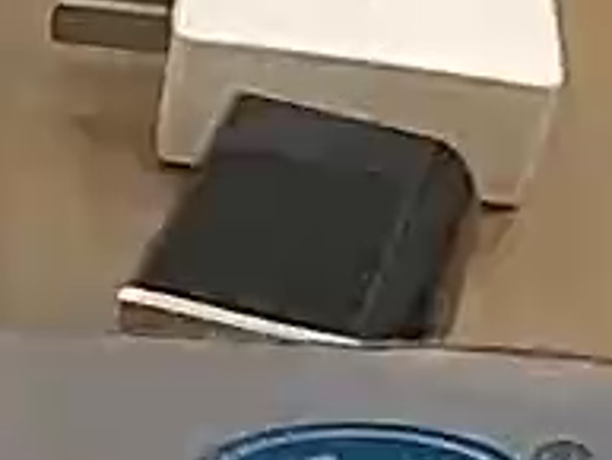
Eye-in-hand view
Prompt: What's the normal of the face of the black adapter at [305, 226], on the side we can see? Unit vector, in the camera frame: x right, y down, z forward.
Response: x=0.16, y=-0.79, z=-0.59

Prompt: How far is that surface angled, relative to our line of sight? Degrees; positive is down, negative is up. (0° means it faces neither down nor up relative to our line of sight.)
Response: -53

